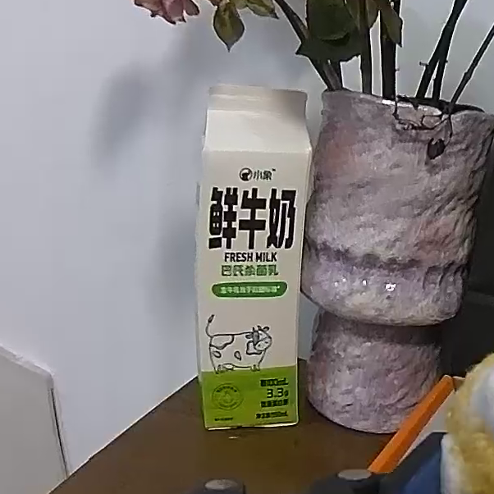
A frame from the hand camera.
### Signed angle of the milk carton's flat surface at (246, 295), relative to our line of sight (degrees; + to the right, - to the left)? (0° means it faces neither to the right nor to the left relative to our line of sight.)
6

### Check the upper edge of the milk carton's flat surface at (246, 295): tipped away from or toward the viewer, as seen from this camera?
Toward

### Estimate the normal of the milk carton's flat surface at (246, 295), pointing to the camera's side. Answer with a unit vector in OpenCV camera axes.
(0.09, 0.27, -0.96)

